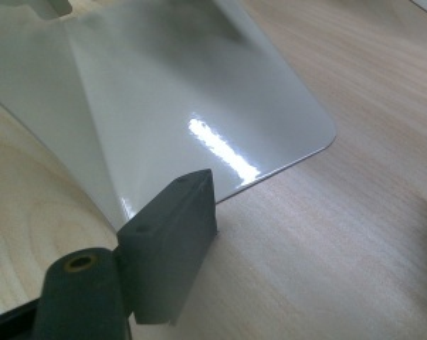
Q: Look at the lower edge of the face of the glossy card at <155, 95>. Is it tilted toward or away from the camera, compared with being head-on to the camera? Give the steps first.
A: Normal (right, down, forward): [-0.25, -0.49, -0.84]
Result: Toward
